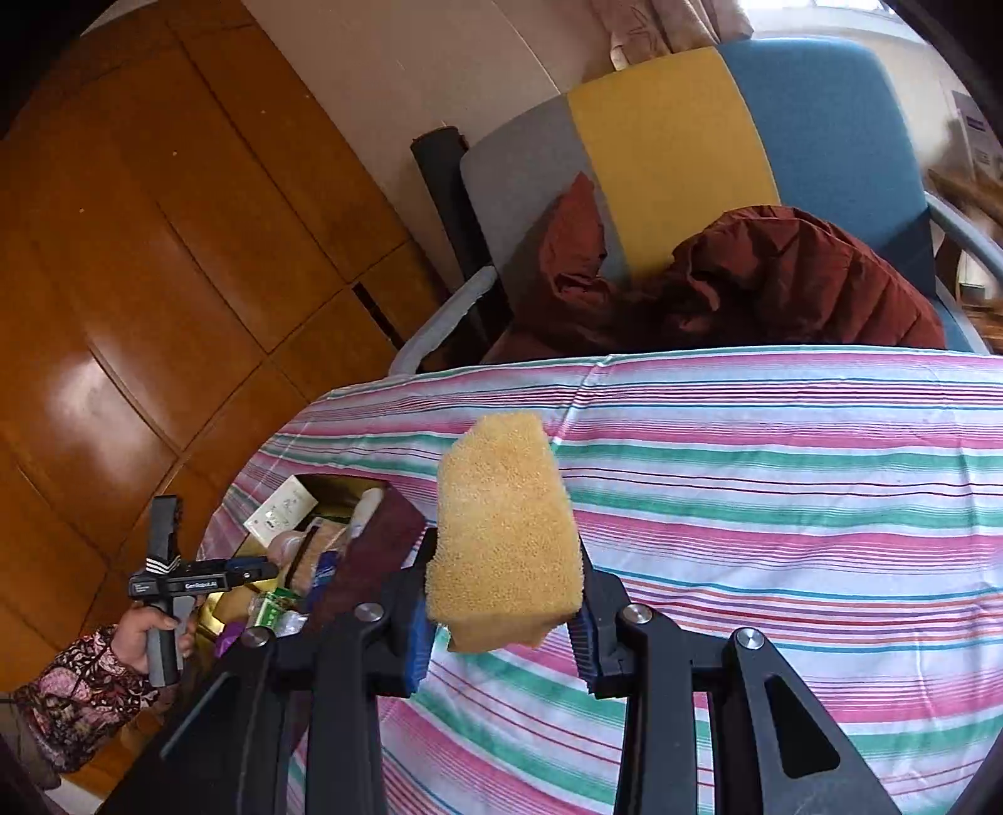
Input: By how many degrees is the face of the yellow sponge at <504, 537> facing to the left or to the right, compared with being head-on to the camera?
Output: to the left by 6°
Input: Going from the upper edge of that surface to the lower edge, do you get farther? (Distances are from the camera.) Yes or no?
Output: no
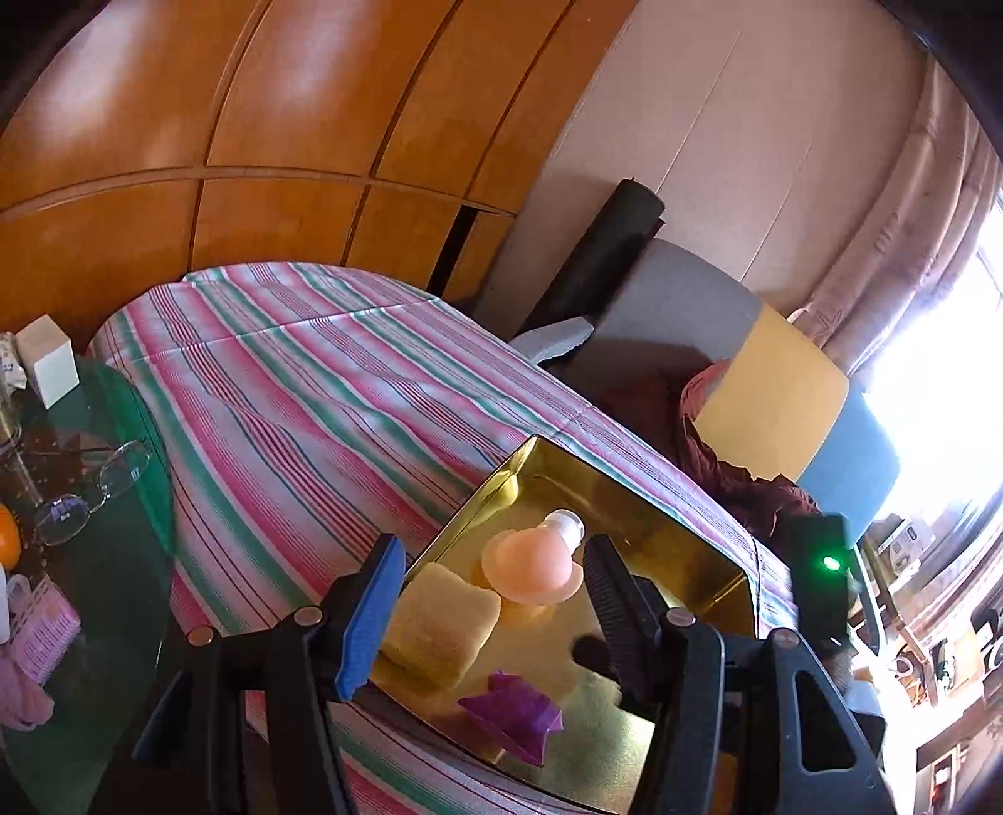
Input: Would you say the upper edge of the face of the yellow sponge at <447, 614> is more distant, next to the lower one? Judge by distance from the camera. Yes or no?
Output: yes
